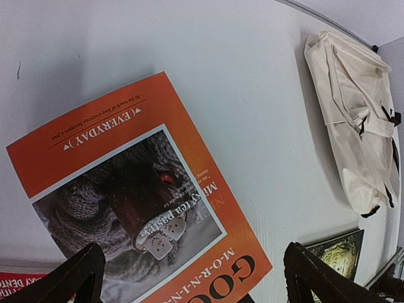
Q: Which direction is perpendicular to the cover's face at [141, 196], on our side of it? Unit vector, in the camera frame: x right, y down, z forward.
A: (0.47, -0.14, -0.87)
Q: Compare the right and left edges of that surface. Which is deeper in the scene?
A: Right.
